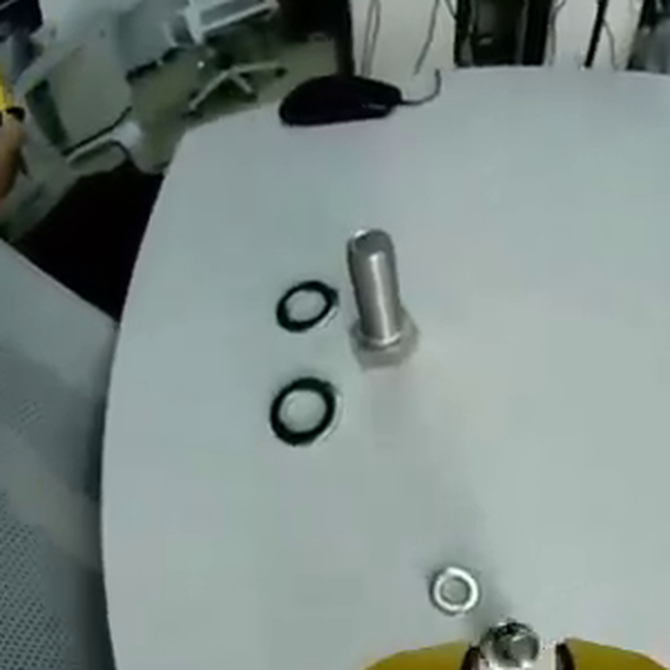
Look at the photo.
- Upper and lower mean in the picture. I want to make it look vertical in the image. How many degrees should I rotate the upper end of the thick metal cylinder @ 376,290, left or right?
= Turn it 8° right.
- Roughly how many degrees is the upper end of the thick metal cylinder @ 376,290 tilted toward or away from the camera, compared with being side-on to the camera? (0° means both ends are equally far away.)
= 46° toward.
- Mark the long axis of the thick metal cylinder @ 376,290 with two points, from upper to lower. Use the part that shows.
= 368,230 and 386,350
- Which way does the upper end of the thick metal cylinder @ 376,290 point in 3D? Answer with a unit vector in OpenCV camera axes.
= [-0.19, -0.63, -0.76]
